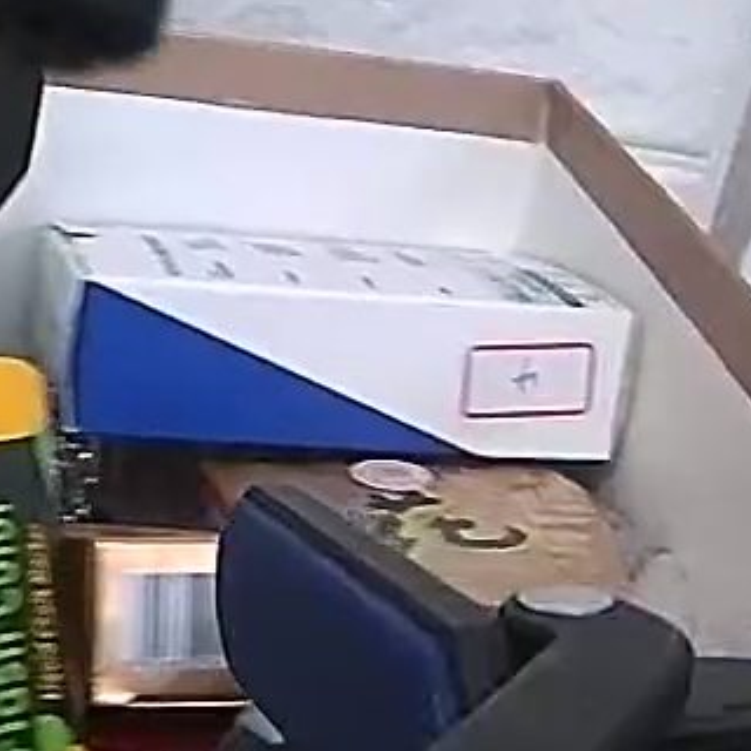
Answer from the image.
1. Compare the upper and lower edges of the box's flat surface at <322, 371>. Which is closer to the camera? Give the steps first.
Normal (right, down, forward): x=0.25, y=0.19, z=-0.95
Result: Upper.
